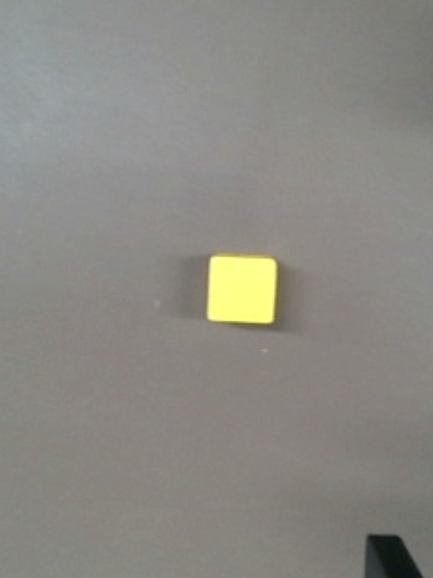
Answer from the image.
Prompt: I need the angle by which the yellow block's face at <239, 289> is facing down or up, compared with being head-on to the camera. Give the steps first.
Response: Normal (right, down, forward): x=-0.04, y=-0.03, z=-1.00
Result: up by 2°

